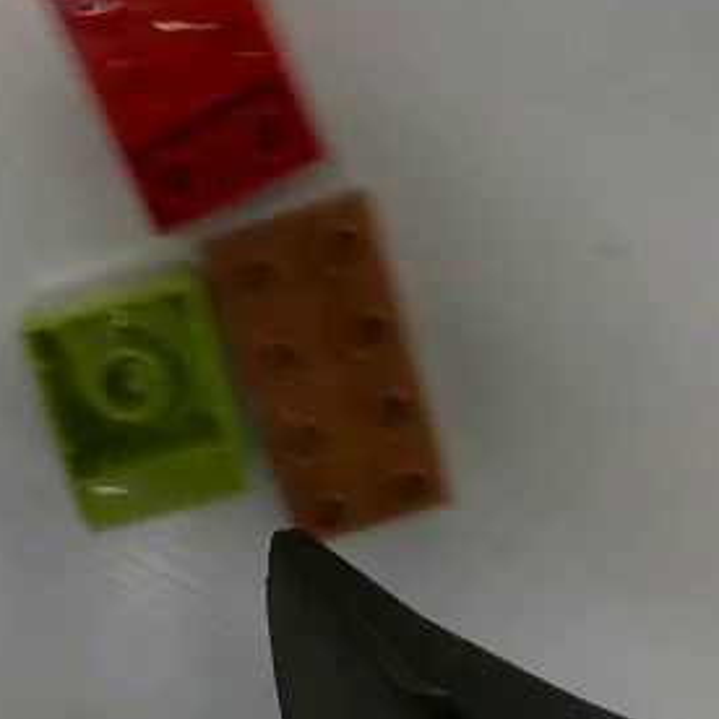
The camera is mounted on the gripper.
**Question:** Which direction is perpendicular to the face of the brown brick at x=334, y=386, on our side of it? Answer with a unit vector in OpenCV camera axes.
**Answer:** x=0.24, y=0.26, z=-0.94

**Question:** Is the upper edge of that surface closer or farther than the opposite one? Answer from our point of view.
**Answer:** closer

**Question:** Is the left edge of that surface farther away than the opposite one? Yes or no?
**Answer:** no

